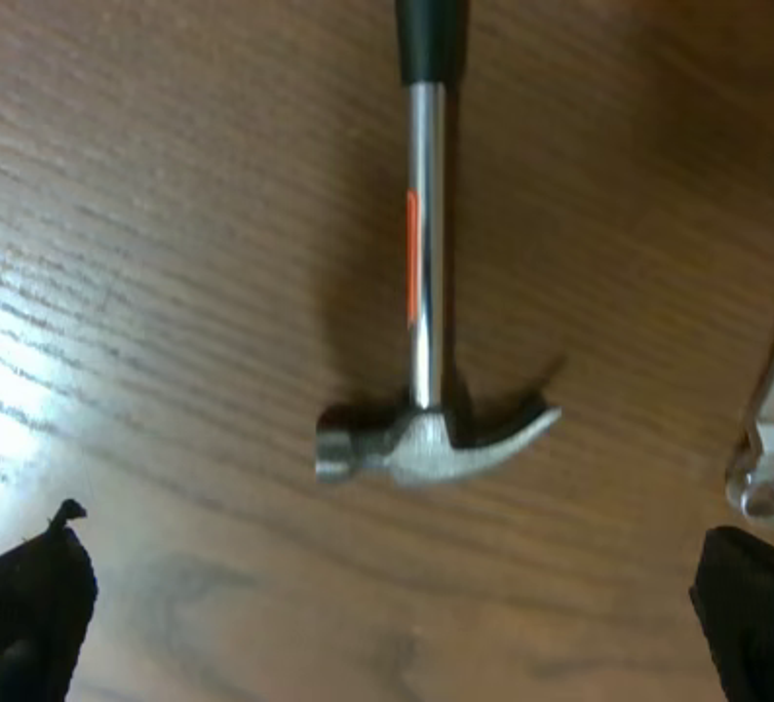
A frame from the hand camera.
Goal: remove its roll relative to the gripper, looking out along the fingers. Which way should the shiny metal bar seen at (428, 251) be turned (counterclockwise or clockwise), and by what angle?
turn it clockwise by 1°

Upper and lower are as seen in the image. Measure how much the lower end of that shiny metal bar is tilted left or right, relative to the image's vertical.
0°

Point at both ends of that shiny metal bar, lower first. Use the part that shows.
(428, 408) and (427, 82)

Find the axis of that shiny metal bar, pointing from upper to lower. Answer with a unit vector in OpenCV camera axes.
x=0.02, y=0.97, z=0.23

